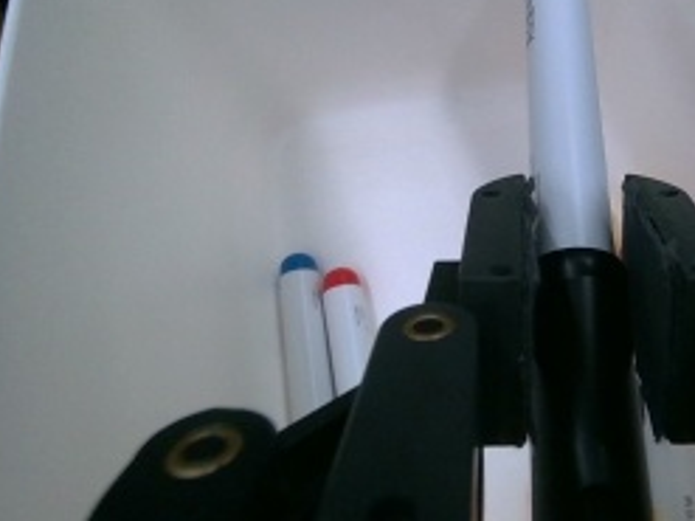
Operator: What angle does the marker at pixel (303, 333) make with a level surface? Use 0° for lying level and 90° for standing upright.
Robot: 2 degrees
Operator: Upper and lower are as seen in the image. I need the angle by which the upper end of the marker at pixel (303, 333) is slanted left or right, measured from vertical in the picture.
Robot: Left by 6 degrees
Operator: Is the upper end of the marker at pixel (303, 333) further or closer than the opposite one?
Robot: Further
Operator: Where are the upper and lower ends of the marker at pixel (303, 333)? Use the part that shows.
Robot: (294, 254) and (312, 416)
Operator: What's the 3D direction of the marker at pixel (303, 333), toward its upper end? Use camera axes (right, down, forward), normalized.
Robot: (-0.15, -0.91, 0.39)
